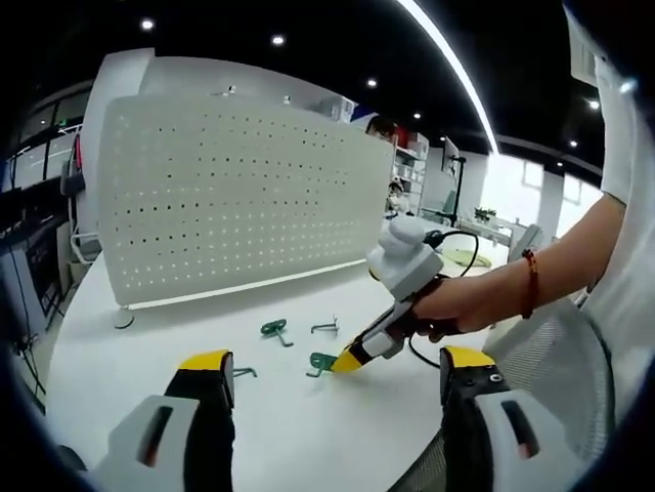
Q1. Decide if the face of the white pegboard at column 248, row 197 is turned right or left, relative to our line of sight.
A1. right

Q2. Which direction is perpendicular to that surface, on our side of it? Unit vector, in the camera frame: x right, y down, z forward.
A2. (0.63, 0.31, -0.71)

